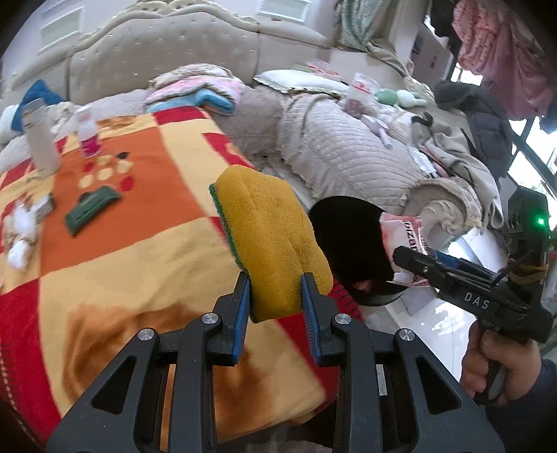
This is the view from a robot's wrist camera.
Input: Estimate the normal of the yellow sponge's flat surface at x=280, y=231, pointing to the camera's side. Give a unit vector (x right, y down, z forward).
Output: (0.63, -0.45, -0.63)
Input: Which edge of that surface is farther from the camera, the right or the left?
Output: the right edge
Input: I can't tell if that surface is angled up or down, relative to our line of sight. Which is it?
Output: up
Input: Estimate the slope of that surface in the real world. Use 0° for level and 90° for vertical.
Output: 30°
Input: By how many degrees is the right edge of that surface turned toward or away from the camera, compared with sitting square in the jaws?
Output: 38° away from the camera
